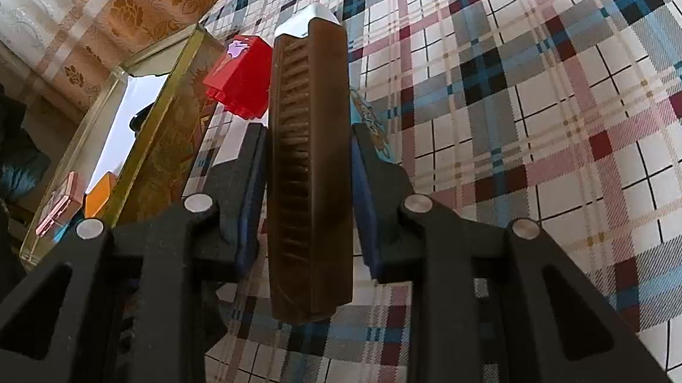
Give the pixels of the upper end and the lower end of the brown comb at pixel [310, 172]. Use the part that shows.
[309, 18] and [310, 323]
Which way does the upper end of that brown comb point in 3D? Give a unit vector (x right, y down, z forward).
(-0.02, -1.00, 0.02)
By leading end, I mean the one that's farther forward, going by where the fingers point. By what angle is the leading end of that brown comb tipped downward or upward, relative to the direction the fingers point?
50° up
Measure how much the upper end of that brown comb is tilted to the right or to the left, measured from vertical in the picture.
0°
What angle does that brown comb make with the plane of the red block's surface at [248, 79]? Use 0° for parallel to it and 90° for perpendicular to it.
22°
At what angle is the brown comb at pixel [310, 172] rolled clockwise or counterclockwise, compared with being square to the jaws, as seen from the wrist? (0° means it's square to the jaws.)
0°
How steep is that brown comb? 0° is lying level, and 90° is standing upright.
20°
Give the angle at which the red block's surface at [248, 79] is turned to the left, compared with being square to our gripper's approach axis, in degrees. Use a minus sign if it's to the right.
-36
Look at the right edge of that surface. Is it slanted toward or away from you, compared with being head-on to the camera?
away
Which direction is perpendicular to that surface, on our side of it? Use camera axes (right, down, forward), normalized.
(0.66, 0.34, -0.67)
